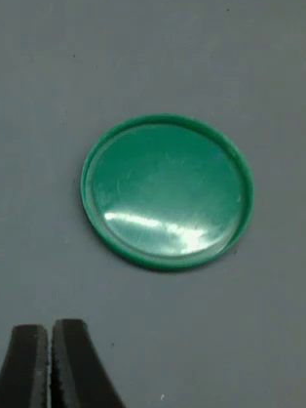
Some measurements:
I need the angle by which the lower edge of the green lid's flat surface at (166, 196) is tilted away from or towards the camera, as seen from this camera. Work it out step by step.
Normal (right, down, forward): [0.09, -0.44, -0.89]
Result: towards the camera by 27°
